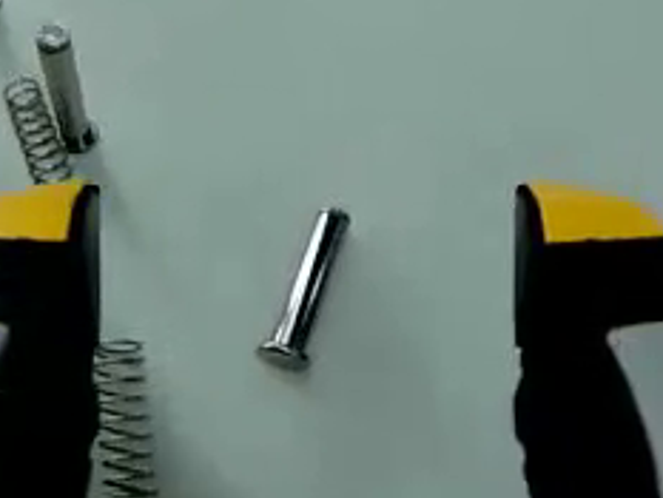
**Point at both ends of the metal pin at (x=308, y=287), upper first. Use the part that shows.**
(x=335, y=207) and (x=279, y=366)

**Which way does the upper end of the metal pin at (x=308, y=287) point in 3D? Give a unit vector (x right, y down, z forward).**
x=0.26, y=-0.84, z=0.48

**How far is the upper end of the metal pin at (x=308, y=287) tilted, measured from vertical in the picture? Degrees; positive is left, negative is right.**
-19

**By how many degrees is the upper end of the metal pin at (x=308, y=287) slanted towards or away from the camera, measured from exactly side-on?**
25° away

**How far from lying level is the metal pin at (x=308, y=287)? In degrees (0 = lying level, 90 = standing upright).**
3°

